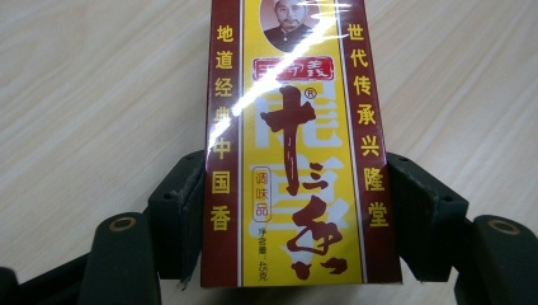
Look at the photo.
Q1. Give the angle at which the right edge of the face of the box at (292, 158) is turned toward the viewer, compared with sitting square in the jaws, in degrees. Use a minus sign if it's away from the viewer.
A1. 0

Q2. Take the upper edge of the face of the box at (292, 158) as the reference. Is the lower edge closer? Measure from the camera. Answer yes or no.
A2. yes

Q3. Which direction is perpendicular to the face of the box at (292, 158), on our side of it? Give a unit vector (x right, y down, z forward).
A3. [0.00, -0.26, -0.97]

